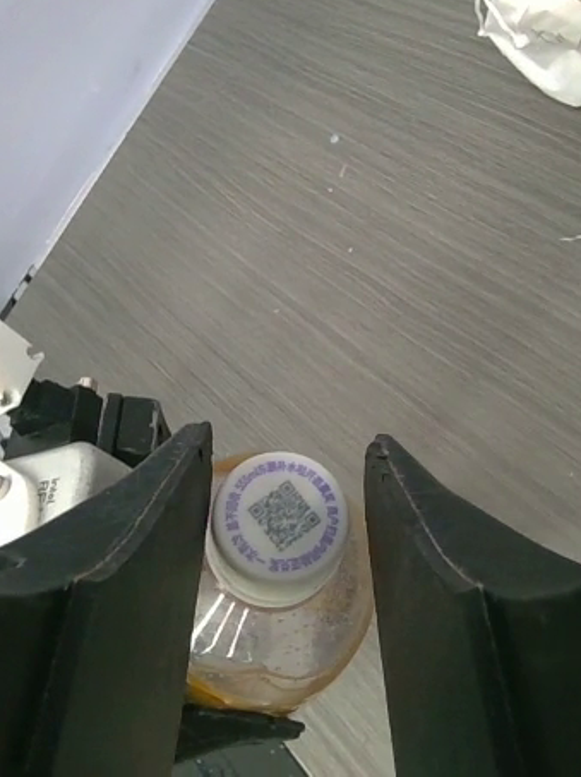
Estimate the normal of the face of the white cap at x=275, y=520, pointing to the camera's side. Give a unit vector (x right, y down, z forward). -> (0.10, -0.45, -0.89)
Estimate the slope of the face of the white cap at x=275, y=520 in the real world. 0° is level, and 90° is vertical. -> 38°
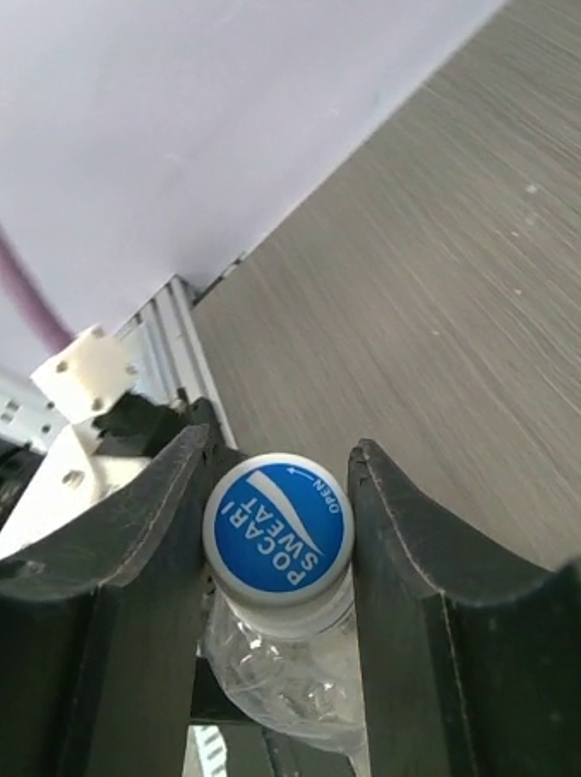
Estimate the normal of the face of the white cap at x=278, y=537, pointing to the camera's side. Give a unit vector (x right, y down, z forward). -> (-0.07, -0.39, -0.92)
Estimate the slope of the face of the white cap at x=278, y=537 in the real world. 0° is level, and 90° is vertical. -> 35°
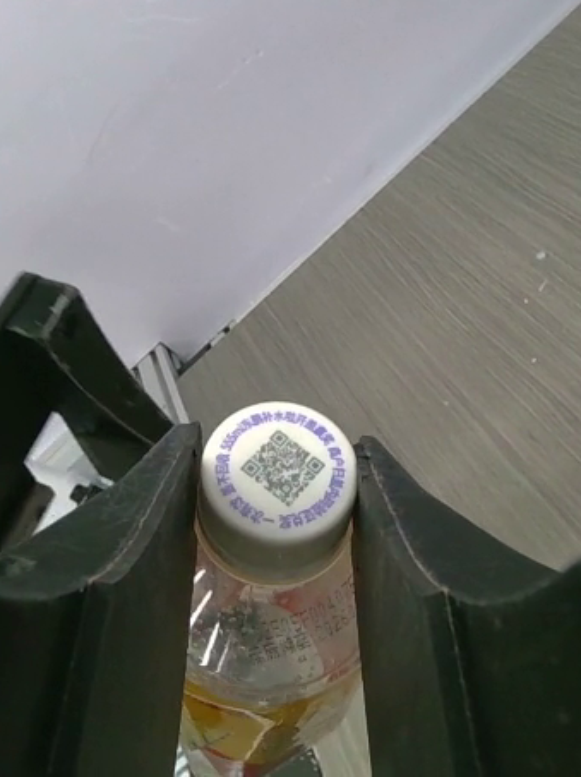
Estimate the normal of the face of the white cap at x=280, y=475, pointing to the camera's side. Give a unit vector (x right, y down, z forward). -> (0.05, -0.58, -0.81)
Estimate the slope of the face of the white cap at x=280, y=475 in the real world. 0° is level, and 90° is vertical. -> 39°
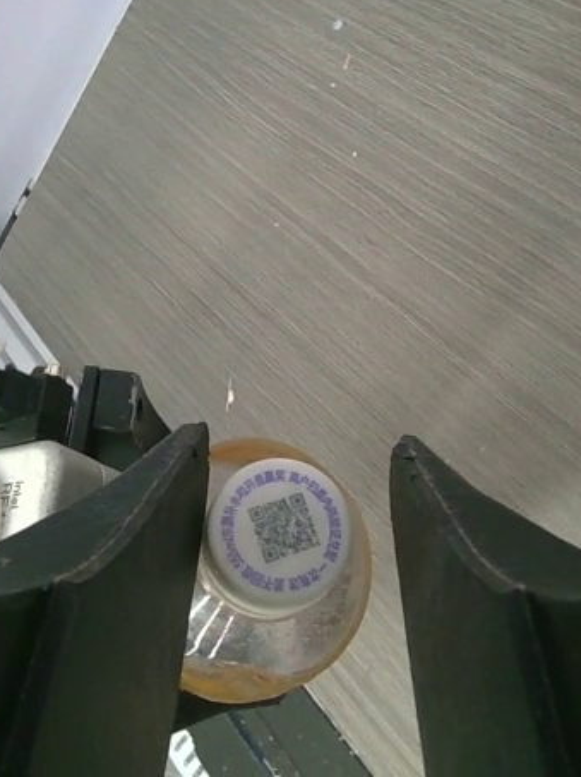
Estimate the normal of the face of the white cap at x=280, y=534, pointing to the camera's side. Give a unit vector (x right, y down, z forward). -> (0.11, -0.32, -0.94)
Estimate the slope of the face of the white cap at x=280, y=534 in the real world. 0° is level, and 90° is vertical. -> 42°
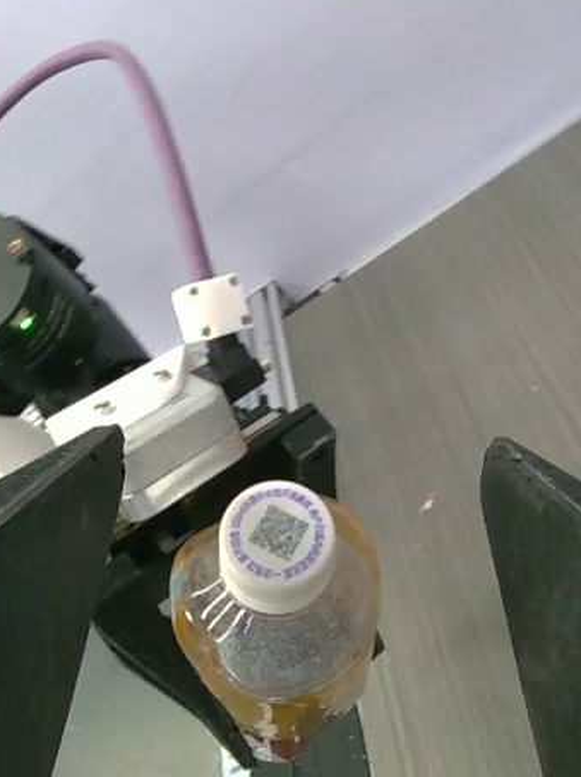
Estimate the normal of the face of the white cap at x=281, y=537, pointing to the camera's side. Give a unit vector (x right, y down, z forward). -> (-0.03, -0.49, -0.87)
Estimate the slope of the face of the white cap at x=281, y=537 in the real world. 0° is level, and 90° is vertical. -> 36°
